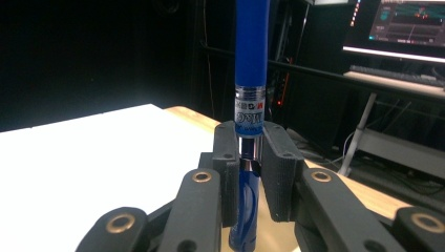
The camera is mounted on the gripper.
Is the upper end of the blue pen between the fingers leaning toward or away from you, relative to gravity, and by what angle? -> 1 degree away.
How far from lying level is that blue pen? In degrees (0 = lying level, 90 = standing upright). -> 82 degrees.
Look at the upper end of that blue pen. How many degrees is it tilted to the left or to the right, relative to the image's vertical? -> 2 degrees right.
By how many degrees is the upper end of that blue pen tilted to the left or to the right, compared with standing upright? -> 8 degrees left.
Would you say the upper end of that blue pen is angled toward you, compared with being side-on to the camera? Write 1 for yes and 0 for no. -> 1
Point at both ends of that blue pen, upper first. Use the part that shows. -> (x=254, y=0) and (x=245, y=251)
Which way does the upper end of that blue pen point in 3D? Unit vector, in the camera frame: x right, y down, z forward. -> (-0.01, -0.93, -0.37)
